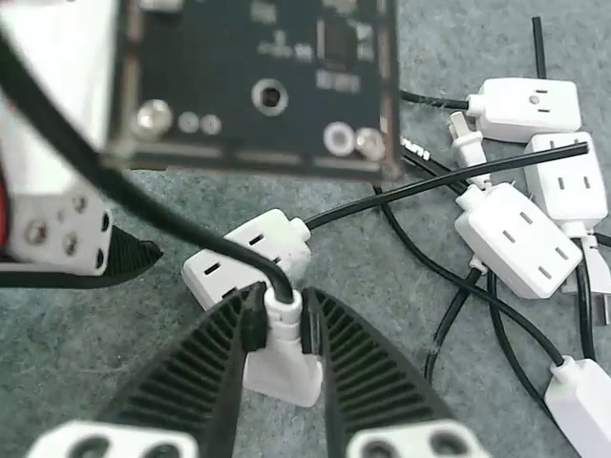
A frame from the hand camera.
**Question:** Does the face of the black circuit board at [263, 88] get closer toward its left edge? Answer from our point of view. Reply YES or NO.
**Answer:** YES

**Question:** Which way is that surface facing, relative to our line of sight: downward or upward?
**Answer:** Up

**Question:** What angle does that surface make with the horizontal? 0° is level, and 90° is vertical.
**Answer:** 12 degrees

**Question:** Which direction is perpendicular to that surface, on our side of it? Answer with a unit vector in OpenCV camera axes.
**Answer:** (0.23, -0.09, -0.97)

